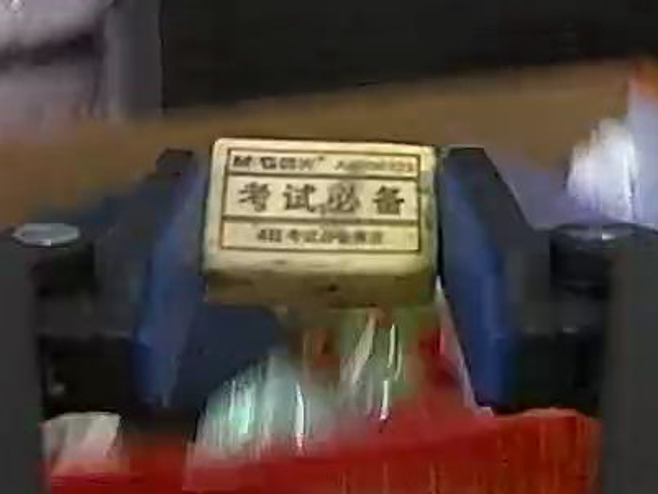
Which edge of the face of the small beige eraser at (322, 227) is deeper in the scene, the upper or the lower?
The upper edge
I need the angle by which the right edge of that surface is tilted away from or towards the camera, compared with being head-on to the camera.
Towards the camera by 2°
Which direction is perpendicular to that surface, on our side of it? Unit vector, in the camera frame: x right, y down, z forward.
[-0.02, -0.37, -0.93]
